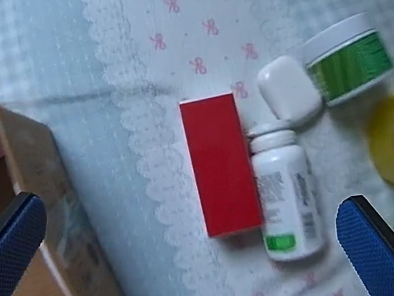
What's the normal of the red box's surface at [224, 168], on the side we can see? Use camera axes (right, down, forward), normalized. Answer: [0.05, -0.06, -1.00]
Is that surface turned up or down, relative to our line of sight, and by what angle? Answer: 0°
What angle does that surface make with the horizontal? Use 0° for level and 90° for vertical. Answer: 0°
